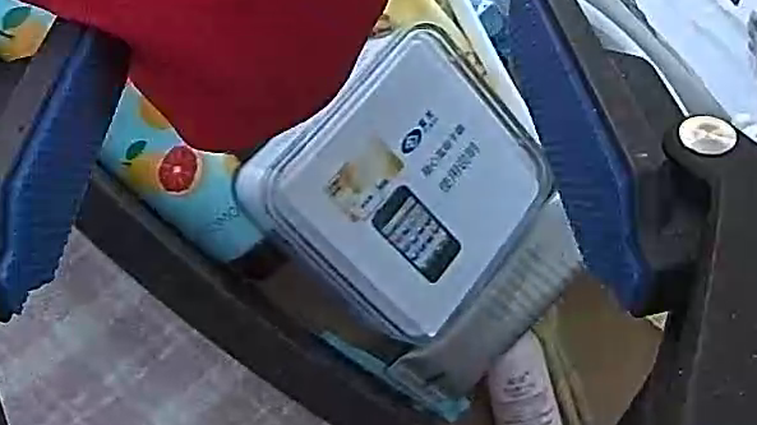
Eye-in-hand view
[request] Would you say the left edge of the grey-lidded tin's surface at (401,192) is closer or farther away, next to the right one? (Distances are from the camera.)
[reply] Closer
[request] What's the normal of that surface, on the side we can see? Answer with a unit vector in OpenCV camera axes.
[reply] x=0.48, y=0.08, z=-0.87
